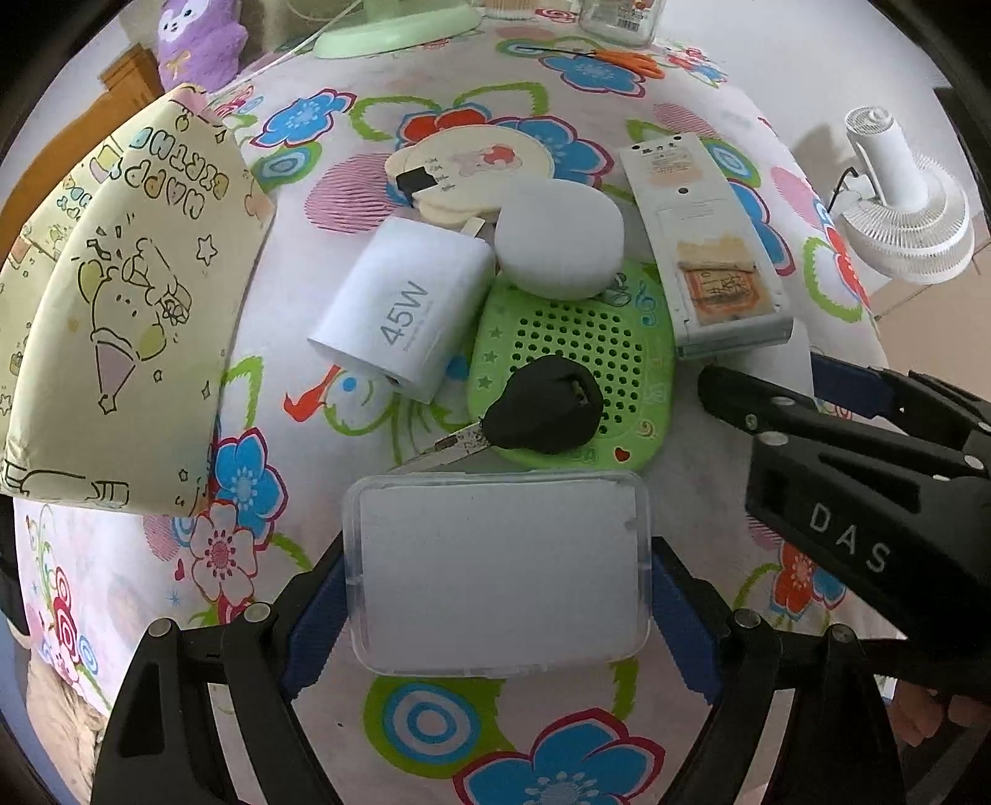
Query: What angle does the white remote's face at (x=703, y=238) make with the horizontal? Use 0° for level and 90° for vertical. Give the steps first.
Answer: Normal (right, down, forward): x=-0.44, y=-0.37, z=-0.82
Up: x=0.02, y=-0.26, z=-0.96
Result: 29 degrees
